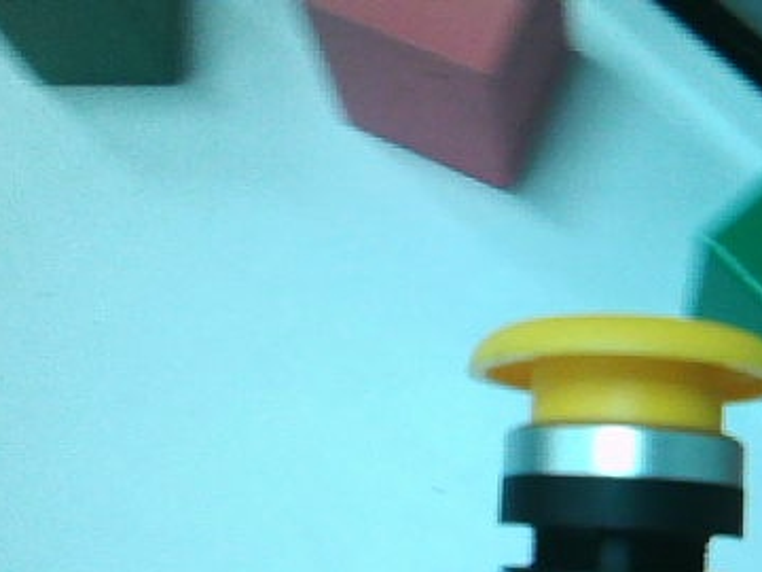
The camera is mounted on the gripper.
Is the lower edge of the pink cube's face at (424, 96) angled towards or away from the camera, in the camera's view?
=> away
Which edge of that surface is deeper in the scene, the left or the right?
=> left
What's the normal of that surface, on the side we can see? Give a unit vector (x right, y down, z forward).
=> [-0.46, 0.83, -0.32]
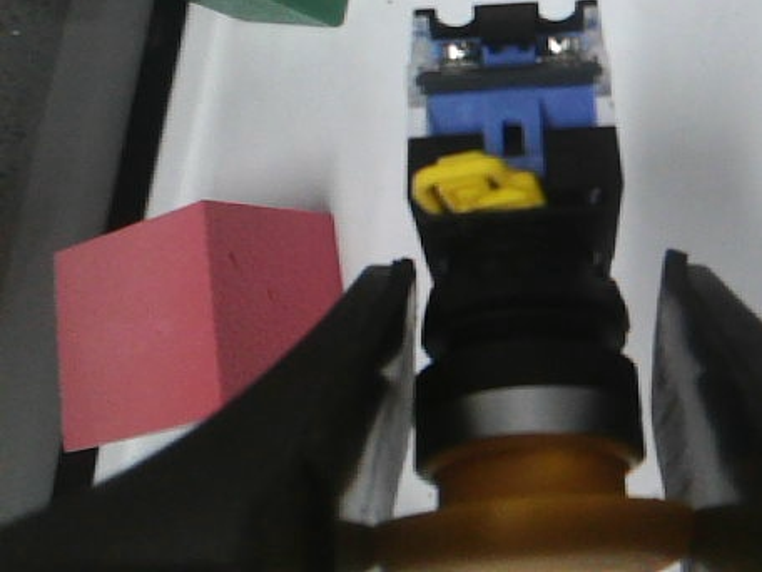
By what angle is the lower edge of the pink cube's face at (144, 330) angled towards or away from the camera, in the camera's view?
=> 2° away
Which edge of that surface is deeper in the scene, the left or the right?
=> left
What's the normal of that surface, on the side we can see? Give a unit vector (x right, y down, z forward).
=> [-0.57, 0.00, -0.82]
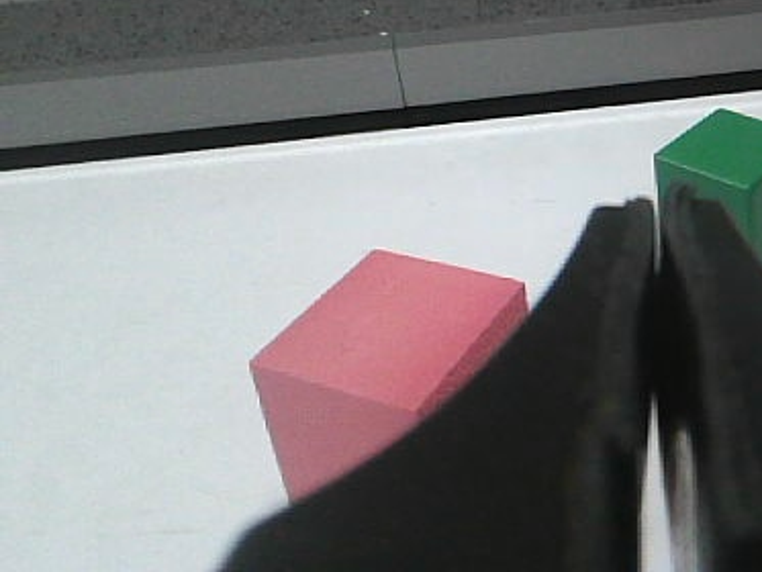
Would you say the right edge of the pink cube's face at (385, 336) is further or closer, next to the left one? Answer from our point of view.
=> closer
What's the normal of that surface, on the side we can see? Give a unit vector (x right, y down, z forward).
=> [-0.21, -0.78, -0.58]
